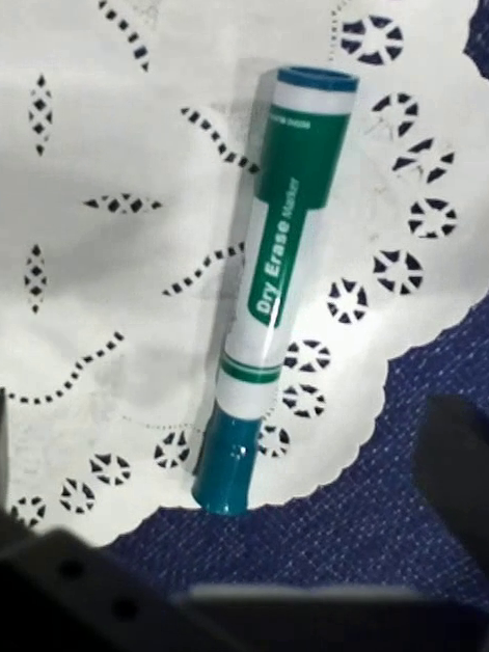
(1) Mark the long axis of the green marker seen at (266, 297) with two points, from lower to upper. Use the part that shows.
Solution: (215, 513) and (319, 68)
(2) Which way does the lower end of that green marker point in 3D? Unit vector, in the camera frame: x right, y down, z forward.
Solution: (-0.20, 0.90, 0.39)
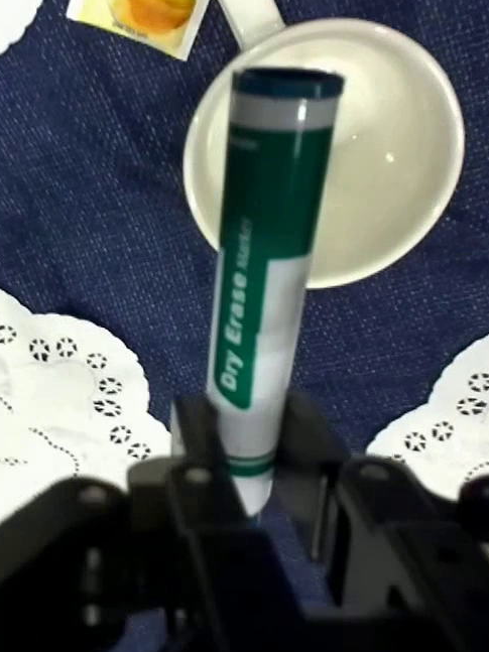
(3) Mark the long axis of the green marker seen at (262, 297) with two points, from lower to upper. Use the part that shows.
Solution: (236, 512) and (290, 67)
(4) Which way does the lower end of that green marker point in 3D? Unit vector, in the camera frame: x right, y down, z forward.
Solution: (-0.09, 0.86, 0.50)
